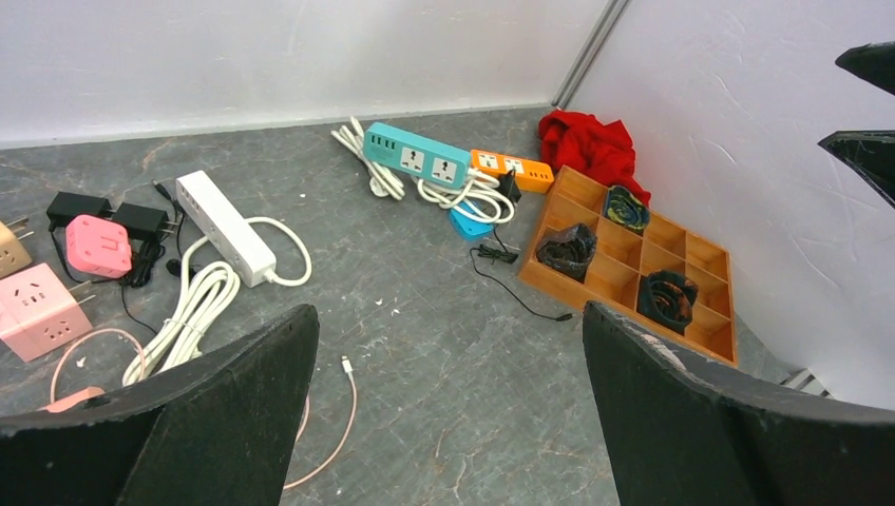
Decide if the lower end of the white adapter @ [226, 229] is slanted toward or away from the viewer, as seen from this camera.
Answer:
Toward.
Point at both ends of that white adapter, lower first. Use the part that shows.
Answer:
[267, 278] and [181, 176]
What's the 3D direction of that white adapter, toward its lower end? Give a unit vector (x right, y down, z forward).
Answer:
[0.68, 0.71, -0.18]
